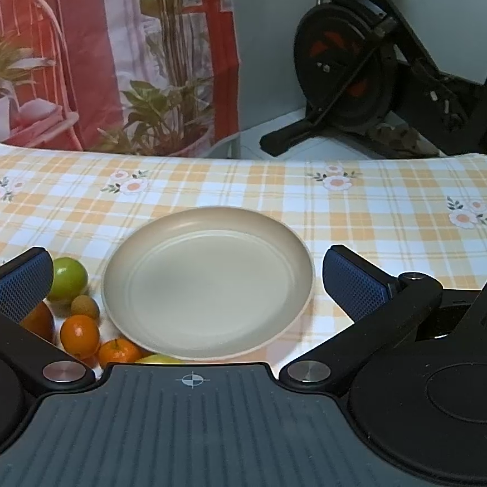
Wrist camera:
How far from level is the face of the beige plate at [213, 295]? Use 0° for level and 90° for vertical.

3°

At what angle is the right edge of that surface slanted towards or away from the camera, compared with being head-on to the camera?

towards by 5°

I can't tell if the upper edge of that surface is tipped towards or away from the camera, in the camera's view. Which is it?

away

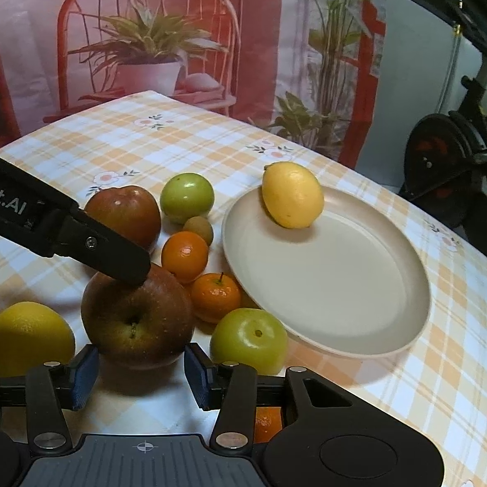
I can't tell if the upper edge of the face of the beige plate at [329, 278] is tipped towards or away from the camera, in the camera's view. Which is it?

away

